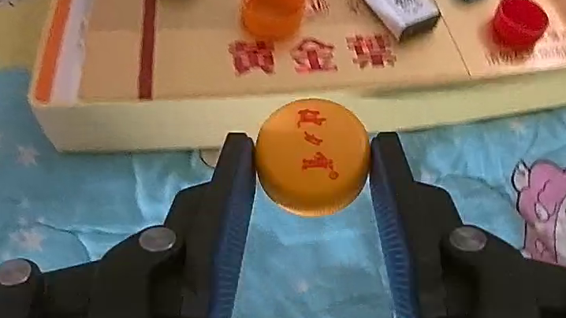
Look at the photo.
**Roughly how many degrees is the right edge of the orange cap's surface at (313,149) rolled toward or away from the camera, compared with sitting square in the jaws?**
away by 1°

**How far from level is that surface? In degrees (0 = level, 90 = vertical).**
9°

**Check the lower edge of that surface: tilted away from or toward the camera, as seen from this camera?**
toward

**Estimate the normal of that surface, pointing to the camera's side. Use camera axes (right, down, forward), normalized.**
(-0.03, -0.37, -0.93)

